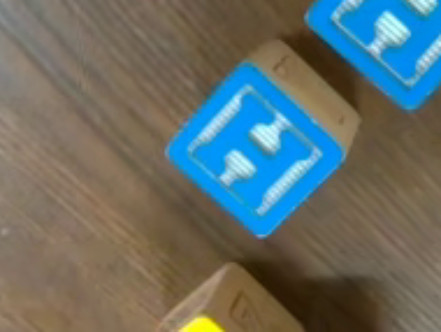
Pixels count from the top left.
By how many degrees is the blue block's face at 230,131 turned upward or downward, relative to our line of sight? 15° downward.
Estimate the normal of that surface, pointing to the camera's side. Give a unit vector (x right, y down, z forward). (-0.24, 0.29, -0.93)
